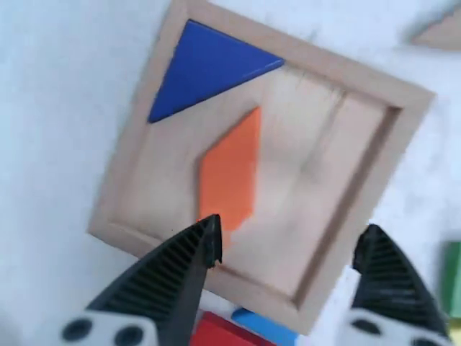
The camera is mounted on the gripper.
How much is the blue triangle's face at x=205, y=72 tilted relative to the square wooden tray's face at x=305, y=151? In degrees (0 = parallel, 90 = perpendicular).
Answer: 2°.
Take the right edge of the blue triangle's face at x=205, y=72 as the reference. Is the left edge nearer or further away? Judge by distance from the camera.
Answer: Further away.
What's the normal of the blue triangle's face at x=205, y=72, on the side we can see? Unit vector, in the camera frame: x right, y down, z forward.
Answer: x=-0.19, y=0.15, z=-0.97
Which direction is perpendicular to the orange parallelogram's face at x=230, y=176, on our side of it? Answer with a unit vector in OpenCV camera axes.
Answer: x=-0.16, y=0.14, z=-0.98
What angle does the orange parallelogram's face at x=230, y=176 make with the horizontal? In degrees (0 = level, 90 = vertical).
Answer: 1°.
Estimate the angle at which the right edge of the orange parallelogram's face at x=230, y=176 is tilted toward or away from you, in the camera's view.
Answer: 9° toward me.
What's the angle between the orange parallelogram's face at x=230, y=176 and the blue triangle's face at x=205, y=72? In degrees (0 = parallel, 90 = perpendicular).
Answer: 2°.
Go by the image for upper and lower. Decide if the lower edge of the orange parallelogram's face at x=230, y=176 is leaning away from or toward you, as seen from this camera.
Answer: Away from me.
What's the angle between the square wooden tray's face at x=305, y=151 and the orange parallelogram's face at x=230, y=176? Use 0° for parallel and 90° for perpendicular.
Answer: 2°.
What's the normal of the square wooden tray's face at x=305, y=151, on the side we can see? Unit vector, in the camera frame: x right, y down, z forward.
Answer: x=-0.16, y=0.17, z=-0.97
